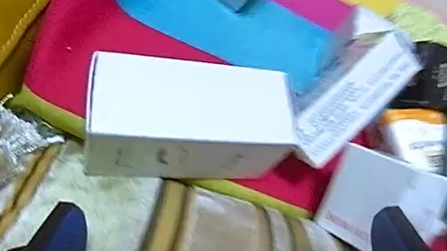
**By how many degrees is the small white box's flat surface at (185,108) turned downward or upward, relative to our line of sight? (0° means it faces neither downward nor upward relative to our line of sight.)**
26° up

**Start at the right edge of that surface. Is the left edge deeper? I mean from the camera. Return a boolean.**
False

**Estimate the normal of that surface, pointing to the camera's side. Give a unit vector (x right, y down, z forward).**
(0.34, -0.39, -0.85)

